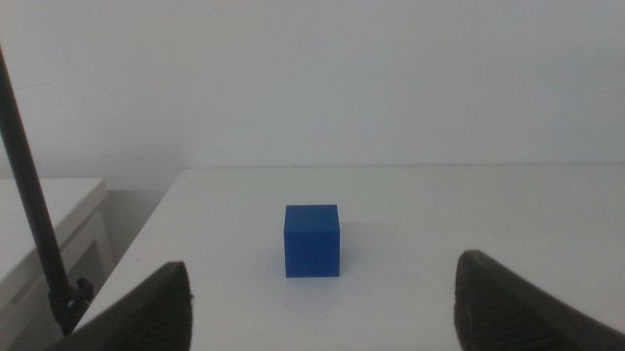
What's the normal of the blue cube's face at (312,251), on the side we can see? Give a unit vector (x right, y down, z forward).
(0.01, 0.47, -0.88)
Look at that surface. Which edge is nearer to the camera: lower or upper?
Upper
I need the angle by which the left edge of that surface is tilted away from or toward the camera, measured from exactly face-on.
1 degree toward
